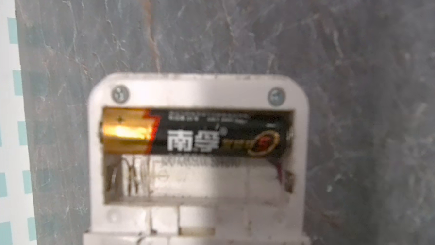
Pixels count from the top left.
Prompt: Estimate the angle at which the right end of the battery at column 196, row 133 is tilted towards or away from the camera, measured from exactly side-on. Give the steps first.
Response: Ends: right column 291, row 135; left column 101, row 130
Axis, left to right (right, down, forward): (1.00, 0.03, 0.09)
Result: 2 degrees away.

